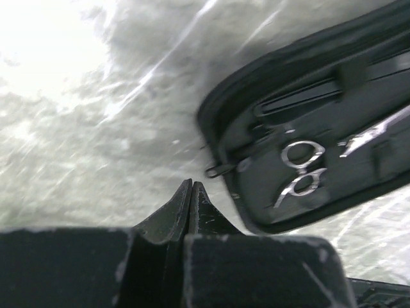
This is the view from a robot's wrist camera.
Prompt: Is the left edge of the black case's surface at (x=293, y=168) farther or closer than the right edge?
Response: Closer.

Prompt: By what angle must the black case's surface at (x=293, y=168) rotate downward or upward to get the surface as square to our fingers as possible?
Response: Turn it 14 degrees down.

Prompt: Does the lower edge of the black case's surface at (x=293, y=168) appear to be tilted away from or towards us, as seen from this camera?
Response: Away.

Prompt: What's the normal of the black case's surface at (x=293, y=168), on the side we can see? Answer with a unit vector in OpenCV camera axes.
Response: x=0.19, y=0.58, z=-0.79

